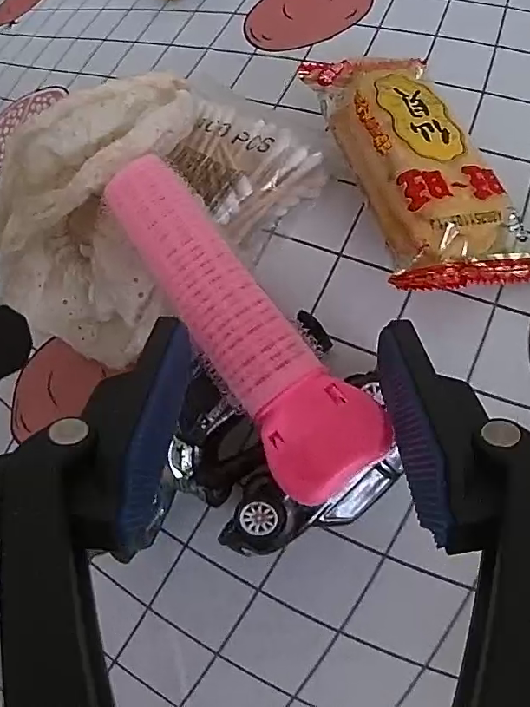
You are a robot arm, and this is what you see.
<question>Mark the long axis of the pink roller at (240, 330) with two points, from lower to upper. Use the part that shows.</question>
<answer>(362, 488) and (127, 165)</answer>
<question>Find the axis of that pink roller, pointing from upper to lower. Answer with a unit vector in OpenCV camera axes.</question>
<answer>x=0.56, y=0.77, z=-0.31</answer>
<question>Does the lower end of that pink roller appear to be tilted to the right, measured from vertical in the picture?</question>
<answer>yes</answer>
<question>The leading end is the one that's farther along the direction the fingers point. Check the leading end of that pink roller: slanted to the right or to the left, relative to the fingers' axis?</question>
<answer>left</answer>
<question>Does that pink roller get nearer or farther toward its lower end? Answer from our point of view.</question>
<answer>nearer</answer>
